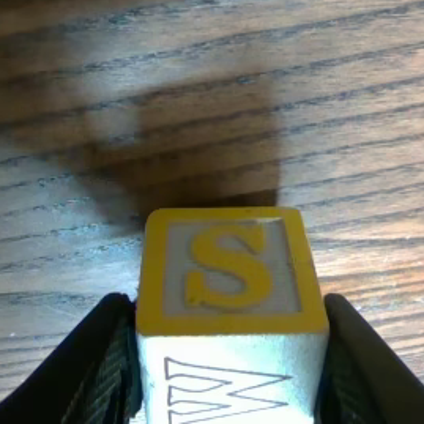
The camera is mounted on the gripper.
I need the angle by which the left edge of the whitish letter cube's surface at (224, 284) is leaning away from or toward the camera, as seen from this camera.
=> Toward the camera by 2°
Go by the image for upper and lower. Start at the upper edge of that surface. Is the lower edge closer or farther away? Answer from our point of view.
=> Closer
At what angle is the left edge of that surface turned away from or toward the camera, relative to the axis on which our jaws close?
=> 0°
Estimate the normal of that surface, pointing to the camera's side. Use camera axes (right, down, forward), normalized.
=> [0.01, -0.72, -0.69]
